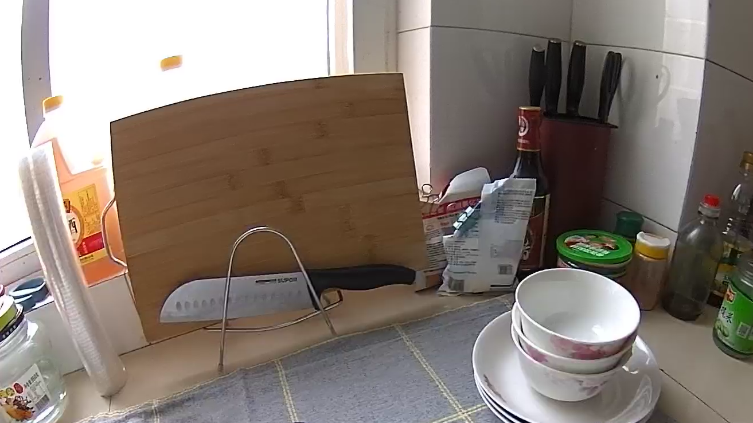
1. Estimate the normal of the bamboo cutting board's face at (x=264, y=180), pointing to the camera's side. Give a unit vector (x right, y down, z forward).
x=0.31, y=-0.05, z=-0.95
